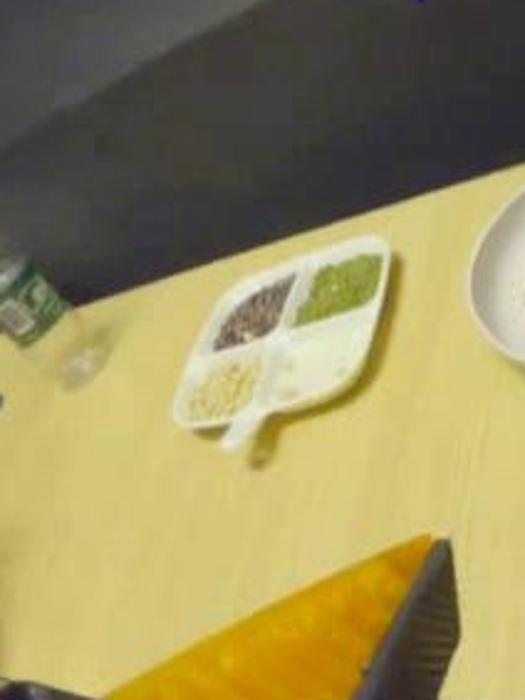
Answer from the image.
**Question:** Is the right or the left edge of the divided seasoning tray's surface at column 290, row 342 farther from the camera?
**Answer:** left

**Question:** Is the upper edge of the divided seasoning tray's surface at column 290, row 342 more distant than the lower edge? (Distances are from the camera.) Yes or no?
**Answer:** yes

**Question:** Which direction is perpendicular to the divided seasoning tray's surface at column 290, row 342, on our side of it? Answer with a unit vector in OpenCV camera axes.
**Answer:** x=-0.59, y=-0.65, z=-0.48

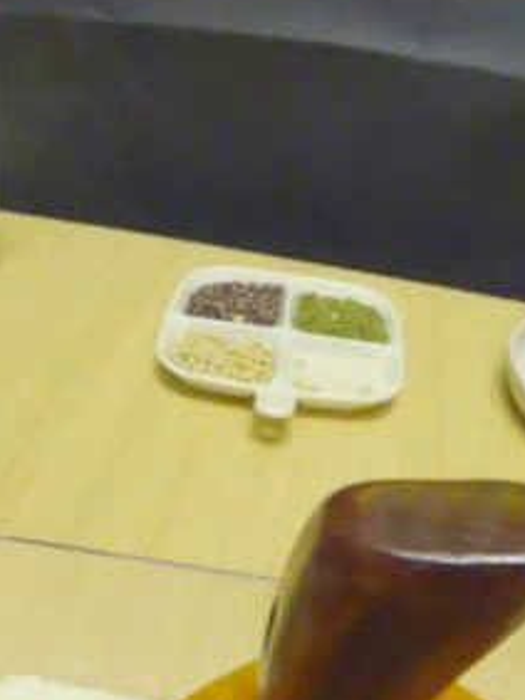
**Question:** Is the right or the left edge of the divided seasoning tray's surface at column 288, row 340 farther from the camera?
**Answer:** right

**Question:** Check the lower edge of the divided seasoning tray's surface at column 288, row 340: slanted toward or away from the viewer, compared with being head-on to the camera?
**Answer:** toward

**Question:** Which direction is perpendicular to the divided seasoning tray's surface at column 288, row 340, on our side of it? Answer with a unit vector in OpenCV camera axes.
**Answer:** x=0.12, y=-0.83, z=-0.54

